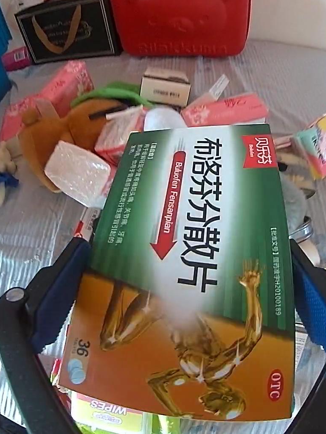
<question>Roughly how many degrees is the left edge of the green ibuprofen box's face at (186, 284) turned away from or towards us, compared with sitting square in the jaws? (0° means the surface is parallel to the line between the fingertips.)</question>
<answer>away by 8 deg</answer>
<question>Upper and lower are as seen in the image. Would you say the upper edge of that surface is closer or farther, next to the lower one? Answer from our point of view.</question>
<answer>farther</answer>
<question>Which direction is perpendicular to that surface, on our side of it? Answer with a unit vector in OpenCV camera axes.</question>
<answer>[-0.19, -0.51, -0.84]</answer>
